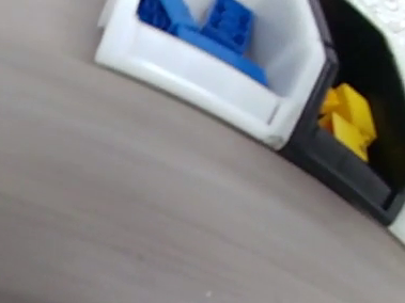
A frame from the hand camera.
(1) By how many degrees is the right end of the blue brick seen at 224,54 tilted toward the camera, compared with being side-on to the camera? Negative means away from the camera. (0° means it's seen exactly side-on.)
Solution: -18
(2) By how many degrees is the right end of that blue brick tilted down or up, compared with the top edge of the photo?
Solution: 29° down
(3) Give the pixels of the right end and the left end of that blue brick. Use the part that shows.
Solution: 269,80 and 177,29
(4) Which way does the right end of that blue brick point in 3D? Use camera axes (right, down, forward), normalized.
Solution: x=0.85, y=0.39, z=0.35
